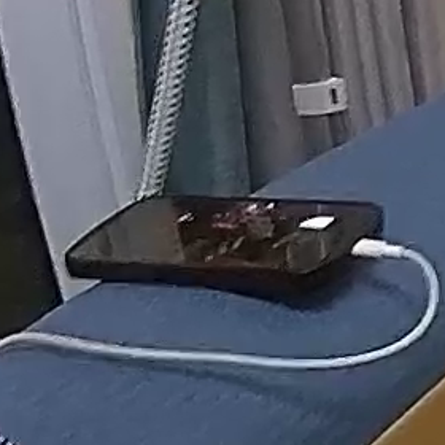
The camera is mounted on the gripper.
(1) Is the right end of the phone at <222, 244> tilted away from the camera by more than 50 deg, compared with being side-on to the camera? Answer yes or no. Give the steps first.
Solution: Ends: right <381, 247>; left <66, 245>
Axis, left to right (right, down, forward): x=0.85, y=0.02, z=-0.53
Result: no
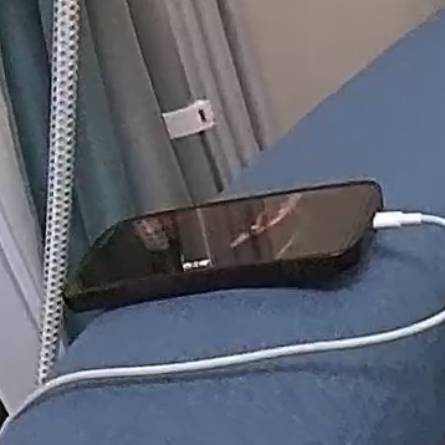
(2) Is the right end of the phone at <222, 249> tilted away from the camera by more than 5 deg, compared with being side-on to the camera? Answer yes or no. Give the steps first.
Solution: Ends: right <384, 224>; left <63, 282>
Axis, left to right (right, down, forward): x=0.93, y=-0.13, z=-0.35
Result: no
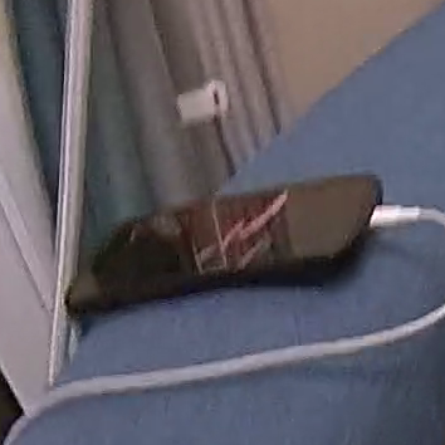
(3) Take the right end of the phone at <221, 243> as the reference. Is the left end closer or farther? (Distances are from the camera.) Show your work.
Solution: Ends: left <63, 283>; right <384, 212>
Axis, right to left (right, down, forward): x=-0.92, y=0.14, z=0.37
Result: farther
